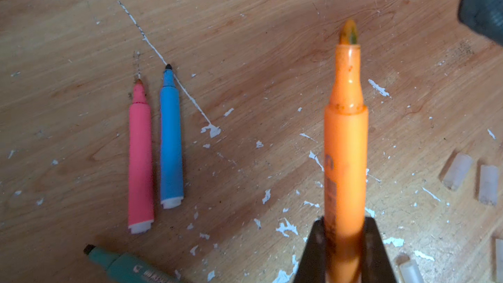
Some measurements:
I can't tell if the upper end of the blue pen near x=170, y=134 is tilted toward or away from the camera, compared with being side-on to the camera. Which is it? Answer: Away
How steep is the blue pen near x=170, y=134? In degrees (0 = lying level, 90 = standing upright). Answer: 0 deg
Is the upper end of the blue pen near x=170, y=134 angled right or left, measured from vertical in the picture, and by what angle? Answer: Left by 2 deg
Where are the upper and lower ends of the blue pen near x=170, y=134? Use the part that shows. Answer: x=168, y=64 and x=172, y=207
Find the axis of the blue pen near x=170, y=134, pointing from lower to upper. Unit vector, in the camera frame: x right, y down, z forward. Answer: x=-0.16, y=-0.96, z=0.24
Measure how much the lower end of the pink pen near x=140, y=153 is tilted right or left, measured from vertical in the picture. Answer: 0 deg
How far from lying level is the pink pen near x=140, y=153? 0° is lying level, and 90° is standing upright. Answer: 1 deg
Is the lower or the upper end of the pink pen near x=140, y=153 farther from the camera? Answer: Upper
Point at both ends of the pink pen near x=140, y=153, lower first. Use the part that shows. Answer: x=139, y=233 and x=140, y=79
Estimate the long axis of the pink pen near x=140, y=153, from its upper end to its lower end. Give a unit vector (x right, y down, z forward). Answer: x=0.18, y=0.95, z=-0.27
